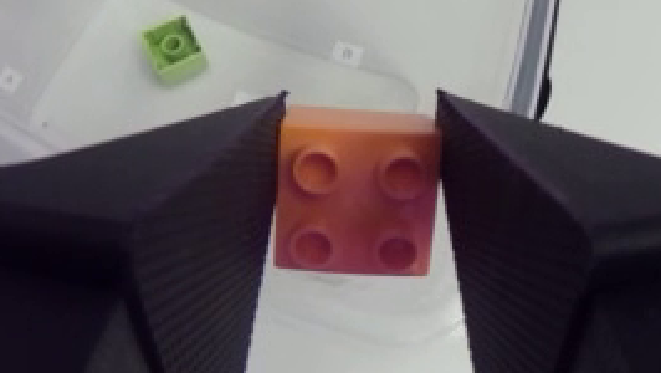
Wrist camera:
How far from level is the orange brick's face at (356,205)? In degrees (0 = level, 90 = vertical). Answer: 37°
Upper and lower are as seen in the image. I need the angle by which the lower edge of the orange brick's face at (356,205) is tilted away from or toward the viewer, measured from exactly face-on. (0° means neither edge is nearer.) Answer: 23° away from the viewer
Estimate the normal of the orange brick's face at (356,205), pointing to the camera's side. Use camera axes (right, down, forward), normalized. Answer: x=-0.05, y=0.37, z=-0.93
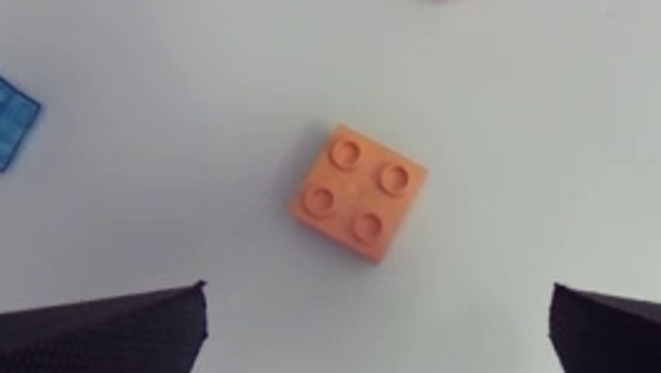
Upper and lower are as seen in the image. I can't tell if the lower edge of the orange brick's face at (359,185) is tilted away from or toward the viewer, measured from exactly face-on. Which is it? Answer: toward the viewer
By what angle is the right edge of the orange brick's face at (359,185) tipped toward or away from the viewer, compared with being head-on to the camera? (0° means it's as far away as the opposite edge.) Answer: 5° toward the viewer
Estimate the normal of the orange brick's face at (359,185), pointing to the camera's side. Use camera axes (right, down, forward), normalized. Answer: x=-0.14, y=-0.14, z=-0.98
